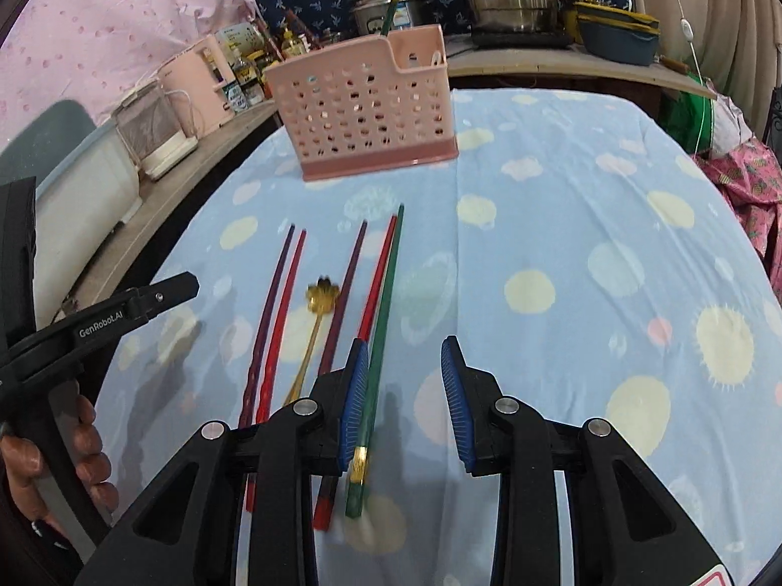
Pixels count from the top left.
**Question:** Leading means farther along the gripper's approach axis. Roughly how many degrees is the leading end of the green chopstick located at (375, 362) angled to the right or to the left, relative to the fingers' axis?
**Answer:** right by 7 deg

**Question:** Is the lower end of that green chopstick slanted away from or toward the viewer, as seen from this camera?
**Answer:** toward

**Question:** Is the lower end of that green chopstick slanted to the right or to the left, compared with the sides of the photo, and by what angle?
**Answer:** left by 9 deg

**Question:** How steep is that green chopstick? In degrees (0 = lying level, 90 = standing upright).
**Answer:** 1 deg

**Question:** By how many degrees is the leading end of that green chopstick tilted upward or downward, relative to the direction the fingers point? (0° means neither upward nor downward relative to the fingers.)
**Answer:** up by 34 deg

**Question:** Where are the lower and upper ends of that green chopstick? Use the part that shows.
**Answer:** (352, 518) and (401, 204)

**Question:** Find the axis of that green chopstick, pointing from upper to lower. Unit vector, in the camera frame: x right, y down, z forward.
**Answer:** (-0.12, 0.80, -0.59)

